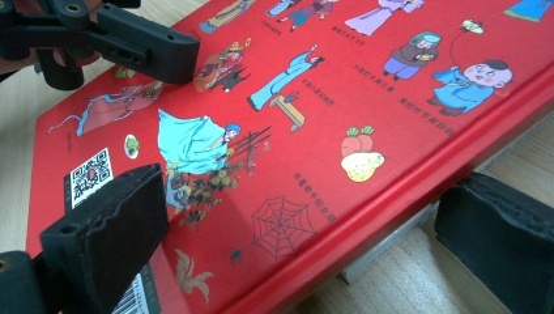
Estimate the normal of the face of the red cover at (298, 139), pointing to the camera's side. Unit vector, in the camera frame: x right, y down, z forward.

(-0.32, -0.50, -0.80)

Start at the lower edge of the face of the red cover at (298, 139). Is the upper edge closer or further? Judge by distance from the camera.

Further.

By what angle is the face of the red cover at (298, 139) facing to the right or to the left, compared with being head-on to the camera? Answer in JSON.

{"direction": "left", "degrees": 19}

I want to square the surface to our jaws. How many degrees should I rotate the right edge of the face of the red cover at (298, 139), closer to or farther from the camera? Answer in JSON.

{"turn": "farther", "degrees": 20}

